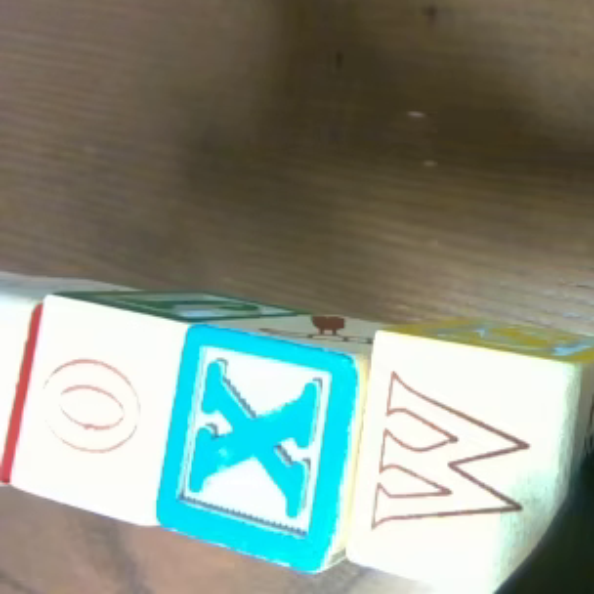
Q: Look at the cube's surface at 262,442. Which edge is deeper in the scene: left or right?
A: Left.
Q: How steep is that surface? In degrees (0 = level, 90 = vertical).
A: 2 degrees.
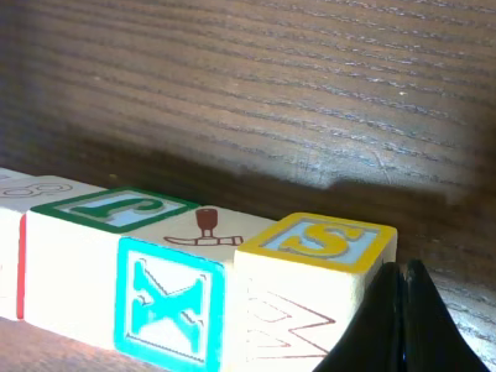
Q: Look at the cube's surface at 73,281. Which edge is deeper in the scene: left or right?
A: Left.
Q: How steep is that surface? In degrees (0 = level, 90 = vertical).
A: 1 degree.
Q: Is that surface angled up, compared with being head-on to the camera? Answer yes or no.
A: No.
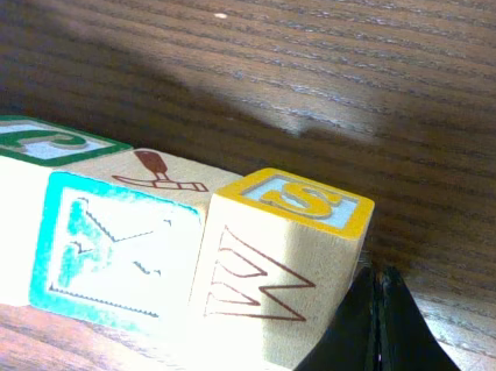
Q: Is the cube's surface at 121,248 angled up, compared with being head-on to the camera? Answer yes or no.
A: No.
